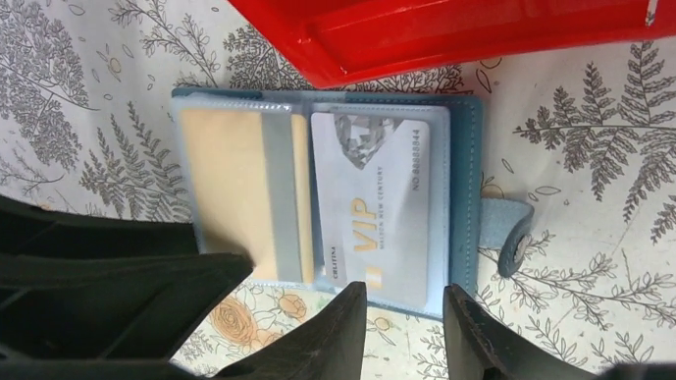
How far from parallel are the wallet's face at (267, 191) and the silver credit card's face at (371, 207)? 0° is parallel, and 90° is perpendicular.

8°

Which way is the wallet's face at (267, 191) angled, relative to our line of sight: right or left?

left

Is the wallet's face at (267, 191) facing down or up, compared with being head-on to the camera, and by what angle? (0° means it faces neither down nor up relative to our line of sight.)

down by 20°

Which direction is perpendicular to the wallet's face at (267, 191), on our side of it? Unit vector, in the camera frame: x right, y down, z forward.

x=-0.42, y=0.28, z=-0.87

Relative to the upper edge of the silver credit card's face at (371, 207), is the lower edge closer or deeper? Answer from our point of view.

deeper

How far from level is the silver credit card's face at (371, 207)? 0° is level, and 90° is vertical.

1°

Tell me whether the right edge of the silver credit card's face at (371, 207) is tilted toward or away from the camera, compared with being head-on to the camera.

toward

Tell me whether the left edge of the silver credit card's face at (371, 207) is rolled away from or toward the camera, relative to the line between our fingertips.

away

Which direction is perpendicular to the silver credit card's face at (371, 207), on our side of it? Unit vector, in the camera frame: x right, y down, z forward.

x=-0.53, y=0.30, z=-0.79

